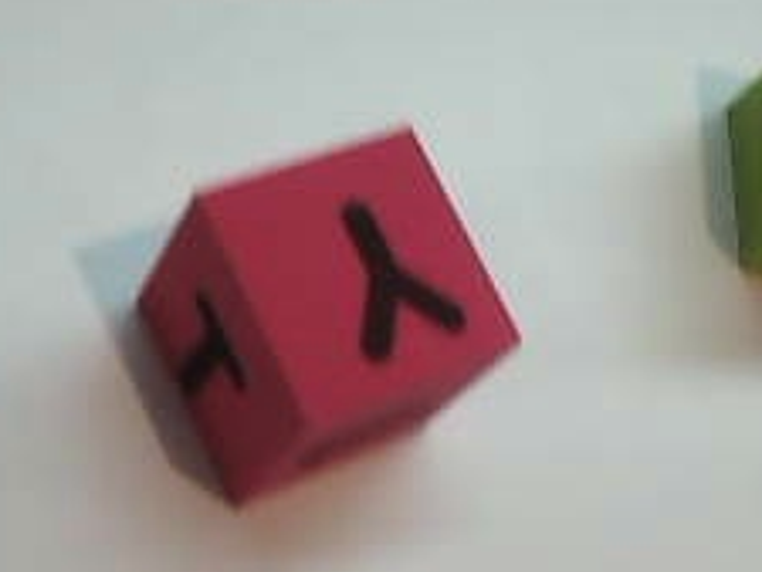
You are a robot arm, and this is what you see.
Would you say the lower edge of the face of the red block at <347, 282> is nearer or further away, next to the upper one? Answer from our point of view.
nearer
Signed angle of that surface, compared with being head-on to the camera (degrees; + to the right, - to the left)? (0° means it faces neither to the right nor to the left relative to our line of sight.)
21
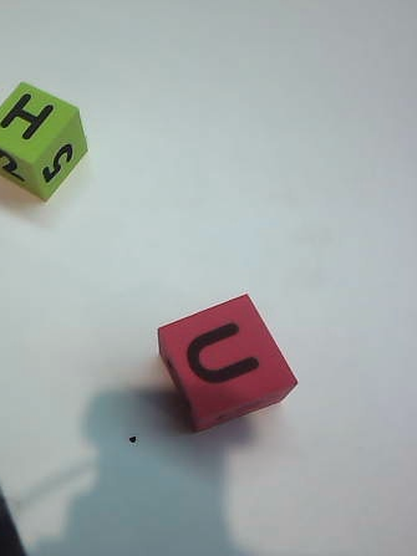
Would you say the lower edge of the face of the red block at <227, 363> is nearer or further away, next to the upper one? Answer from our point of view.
nearer
